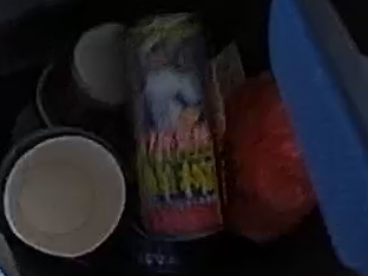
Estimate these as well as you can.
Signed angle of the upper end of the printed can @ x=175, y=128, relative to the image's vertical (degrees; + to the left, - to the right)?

5

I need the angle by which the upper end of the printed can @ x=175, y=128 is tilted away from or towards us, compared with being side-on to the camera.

towards us by 4°

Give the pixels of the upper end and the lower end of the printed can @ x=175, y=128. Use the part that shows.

x=164, y=14 and x=184, y=240

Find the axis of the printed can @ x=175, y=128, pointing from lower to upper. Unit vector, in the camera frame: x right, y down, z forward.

(-0.10, -0.99, -0.07)

